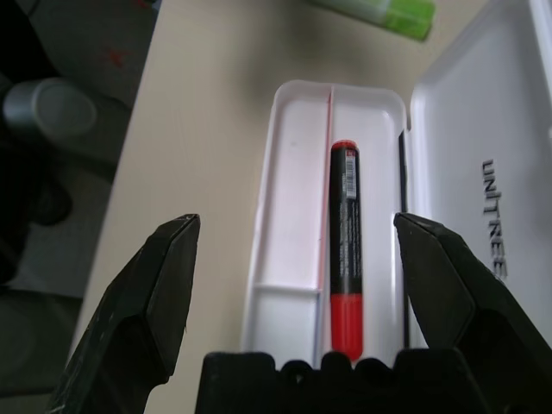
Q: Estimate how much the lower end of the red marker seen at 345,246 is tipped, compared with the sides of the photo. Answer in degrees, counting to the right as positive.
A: 1
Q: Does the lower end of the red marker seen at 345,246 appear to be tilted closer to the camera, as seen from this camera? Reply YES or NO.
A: YES
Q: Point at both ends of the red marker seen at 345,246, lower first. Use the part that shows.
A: 347,359 and 343,140
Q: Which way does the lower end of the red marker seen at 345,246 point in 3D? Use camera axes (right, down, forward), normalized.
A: [-0.05, 0.93, -0.37]
